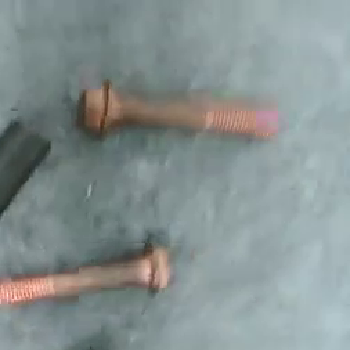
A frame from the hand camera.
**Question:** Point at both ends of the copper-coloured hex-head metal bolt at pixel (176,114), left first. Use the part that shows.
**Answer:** (79,108) and (279,120)

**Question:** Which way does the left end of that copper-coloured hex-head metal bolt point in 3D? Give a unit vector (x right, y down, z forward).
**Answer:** x=-0.92, y=-0.07, z=-0.38

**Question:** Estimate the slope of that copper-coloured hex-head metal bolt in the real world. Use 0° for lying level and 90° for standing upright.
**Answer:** 8°

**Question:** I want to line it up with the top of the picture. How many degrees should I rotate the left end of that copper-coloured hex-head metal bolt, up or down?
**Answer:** turn it down by 3°

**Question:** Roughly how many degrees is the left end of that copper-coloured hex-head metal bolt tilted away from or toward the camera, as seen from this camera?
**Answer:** toward the camera by 22°

